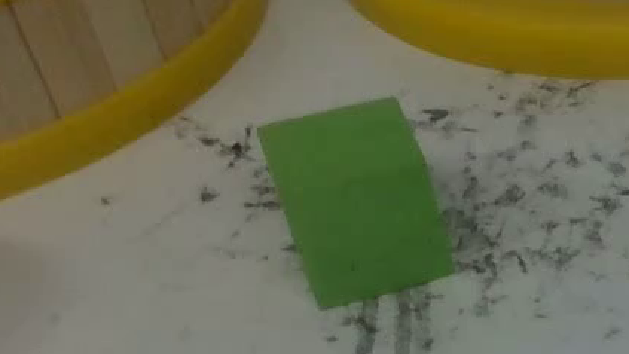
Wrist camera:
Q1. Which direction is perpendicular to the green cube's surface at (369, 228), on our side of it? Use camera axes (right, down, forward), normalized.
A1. (0.08, 0.48, -0.87)

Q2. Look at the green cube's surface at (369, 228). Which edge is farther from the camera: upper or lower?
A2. the lower edge

